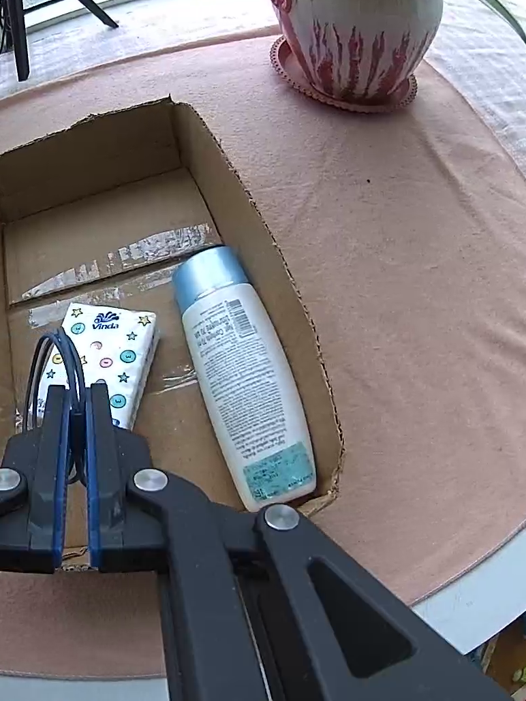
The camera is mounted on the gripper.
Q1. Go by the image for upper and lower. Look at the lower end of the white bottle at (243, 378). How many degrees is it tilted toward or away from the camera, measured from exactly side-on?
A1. Toward by 18°

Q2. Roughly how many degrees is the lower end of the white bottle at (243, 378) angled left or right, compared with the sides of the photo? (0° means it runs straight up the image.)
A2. Right by 18°

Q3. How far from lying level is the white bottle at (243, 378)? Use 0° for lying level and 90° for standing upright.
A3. 1°

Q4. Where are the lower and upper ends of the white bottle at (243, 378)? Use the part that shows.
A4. (280, 503) and (197, 254)

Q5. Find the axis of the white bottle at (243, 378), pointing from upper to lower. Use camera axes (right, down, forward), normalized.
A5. [0.35, 0.88, -0.32]

